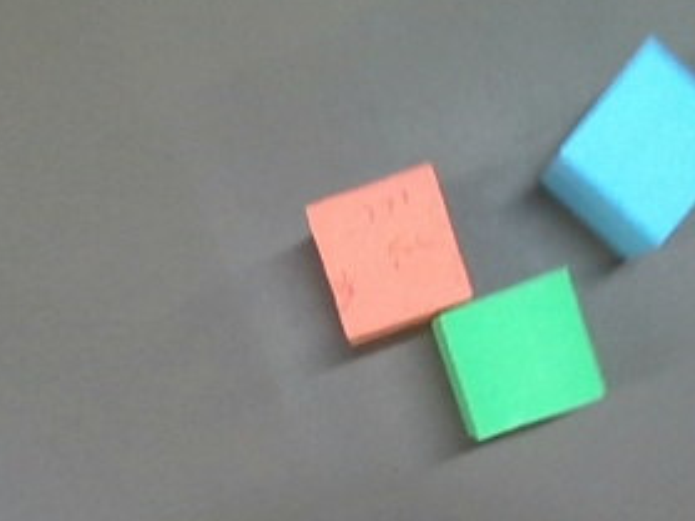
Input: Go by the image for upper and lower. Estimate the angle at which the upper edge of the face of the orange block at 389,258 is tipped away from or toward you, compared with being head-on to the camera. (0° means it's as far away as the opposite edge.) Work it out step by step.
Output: Normal (right, down, forward): x=-0.05, y=-0.10, z=-0.99
Result: 6 degrees away
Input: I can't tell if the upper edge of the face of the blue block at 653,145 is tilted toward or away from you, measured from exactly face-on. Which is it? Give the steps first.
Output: Normal (right, down, forward): x=-0.12, y=-0.10, z=-0.99
Result: away
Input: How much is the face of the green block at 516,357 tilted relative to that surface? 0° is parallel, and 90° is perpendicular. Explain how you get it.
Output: Normal (right, down, forward): x=-0.05, y=-0.09, z=-0.99
Other normal: x=-0.12, y=-0.10, z=-0.99
Result: 4 degrees
